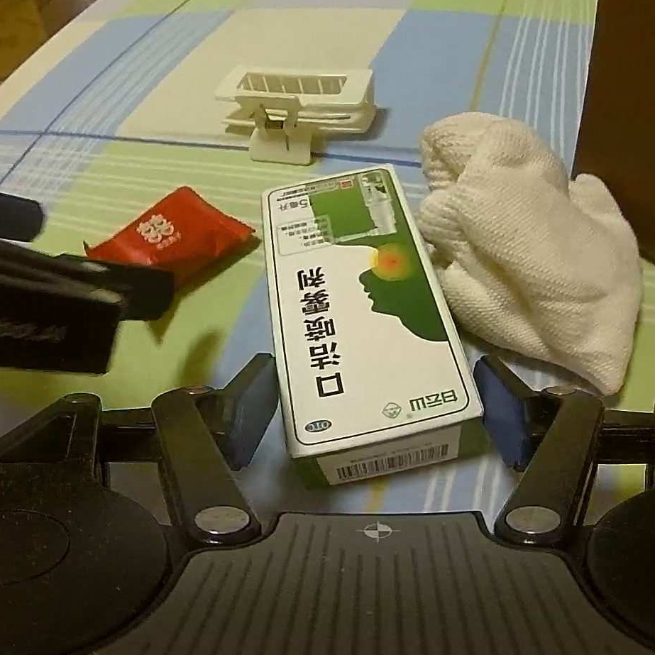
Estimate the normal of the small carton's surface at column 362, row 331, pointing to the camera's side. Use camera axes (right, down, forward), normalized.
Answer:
(-0.16, -0.53, -0.83)
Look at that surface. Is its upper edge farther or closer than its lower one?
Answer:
Farther
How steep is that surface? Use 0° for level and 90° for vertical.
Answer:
0°
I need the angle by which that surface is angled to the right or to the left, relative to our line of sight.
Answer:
Left by 7°
